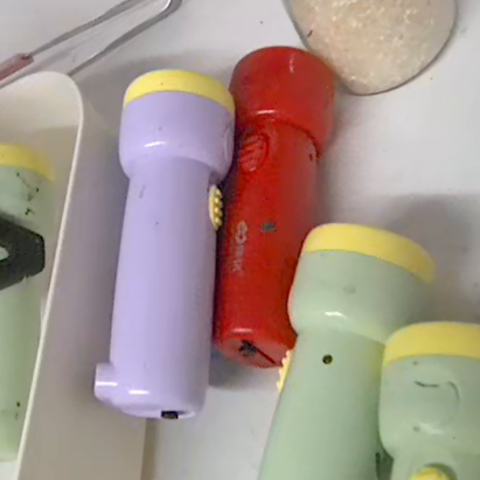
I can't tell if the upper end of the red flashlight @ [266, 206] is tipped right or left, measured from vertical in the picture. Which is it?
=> right
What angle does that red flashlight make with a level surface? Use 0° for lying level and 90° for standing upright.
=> 1 deg
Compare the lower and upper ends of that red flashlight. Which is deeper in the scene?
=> upper
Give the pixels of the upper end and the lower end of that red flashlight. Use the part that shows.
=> [289, 47] and [243, 363]
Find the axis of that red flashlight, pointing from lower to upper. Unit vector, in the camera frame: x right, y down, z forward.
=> x=0.15, y=-0.88, z=0.45
